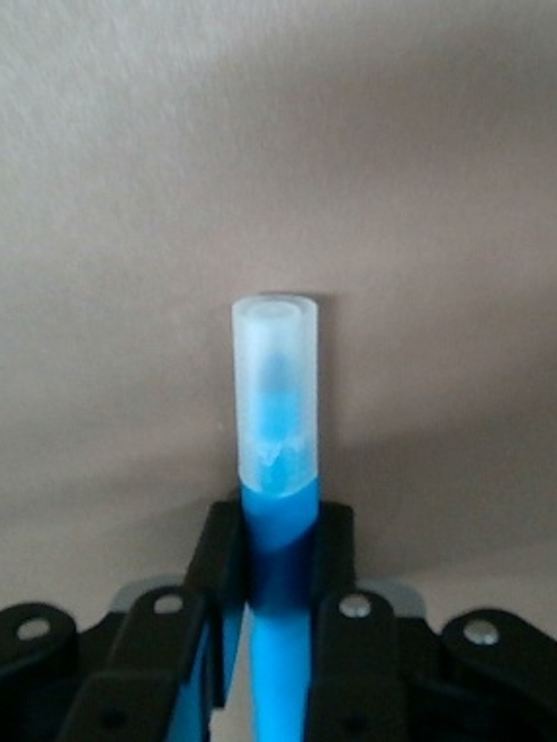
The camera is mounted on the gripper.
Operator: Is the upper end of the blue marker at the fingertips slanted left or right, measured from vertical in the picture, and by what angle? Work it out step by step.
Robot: Ends: upper x=278, y=294; lower x=282, y=741
Result: 0°.
